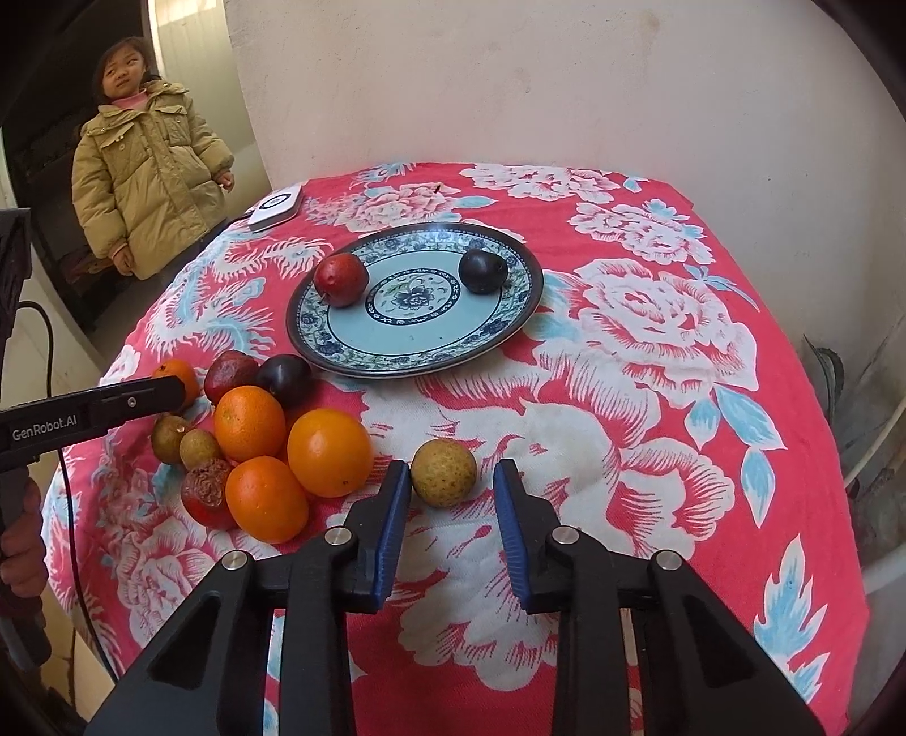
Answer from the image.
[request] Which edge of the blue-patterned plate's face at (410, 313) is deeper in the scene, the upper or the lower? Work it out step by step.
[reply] Normal (right, down, forward): (-0.09, -0.67, -0.74)
Result: Upper
